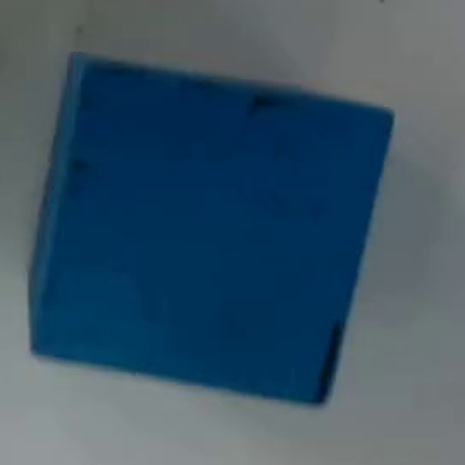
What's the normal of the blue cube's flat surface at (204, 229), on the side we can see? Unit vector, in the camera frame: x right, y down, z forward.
(0.17, 0.15, -0.97)
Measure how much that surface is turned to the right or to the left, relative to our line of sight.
to the right by 9 degrees
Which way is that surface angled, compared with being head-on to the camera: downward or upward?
downward
